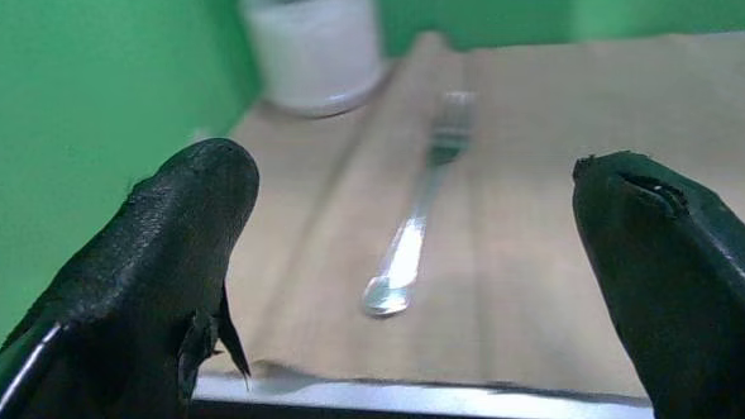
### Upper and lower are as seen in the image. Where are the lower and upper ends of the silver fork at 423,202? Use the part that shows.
379,319 and 464,90

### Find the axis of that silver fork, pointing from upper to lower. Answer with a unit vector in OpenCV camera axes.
(-0.33, 0.70, -0.63)

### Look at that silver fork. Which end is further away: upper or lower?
Upper.

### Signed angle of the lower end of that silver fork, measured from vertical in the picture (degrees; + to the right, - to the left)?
-20

